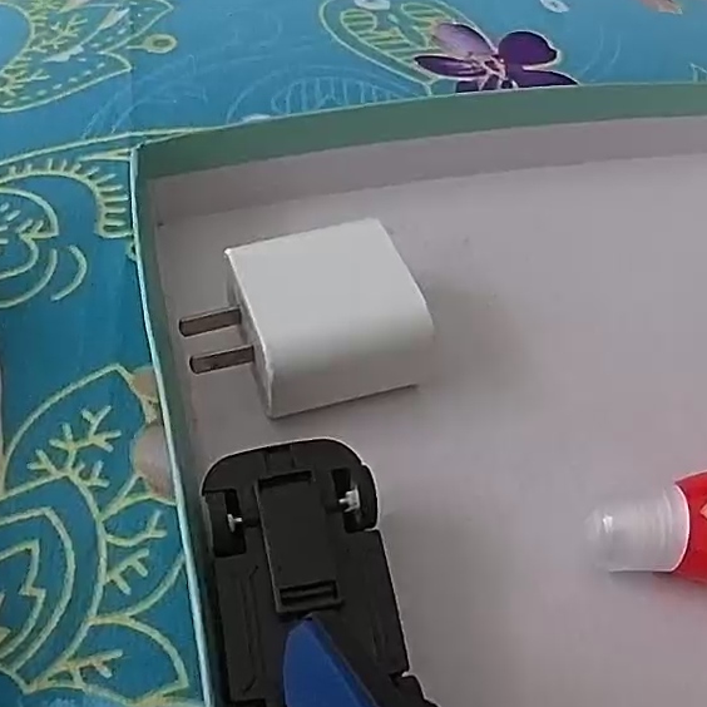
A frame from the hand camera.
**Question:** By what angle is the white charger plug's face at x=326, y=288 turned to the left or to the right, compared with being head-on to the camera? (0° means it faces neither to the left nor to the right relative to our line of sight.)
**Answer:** 3° right.

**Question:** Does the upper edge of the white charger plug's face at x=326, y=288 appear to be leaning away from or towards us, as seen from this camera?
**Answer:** Away.

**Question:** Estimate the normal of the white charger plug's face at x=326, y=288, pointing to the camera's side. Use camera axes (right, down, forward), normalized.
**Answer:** x=0.07, y=-0.59, z=-0.80

